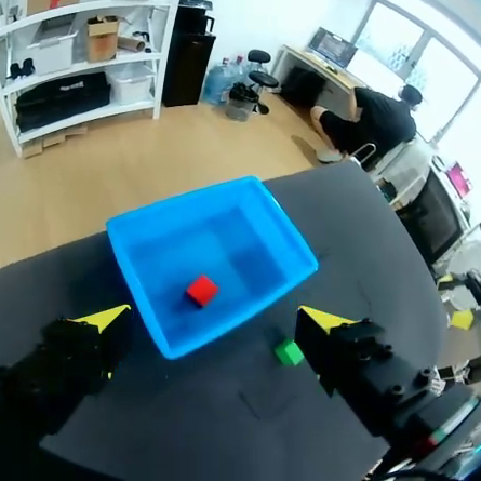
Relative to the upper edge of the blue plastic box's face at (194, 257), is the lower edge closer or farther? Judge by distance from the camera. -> Closer.
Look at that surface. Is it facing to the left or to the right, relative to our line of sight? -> Right.
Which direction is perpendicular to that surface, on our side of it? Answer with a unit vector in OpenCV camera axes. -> x=0.35, y=-0.45, z=-0.82
